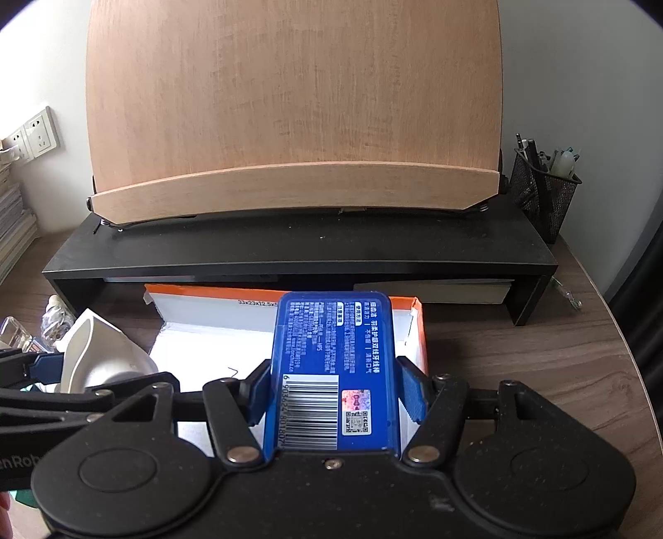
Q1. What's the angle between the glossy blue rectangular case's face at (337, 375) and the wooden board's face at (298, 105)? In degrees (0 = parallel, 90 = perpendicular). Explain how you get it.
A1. Normal (right, down, forward): x=-0.05, y=-0.62, z=-0.78
Other normal: x=-0.05, y=0.45, z=-0.89
Result: 65°

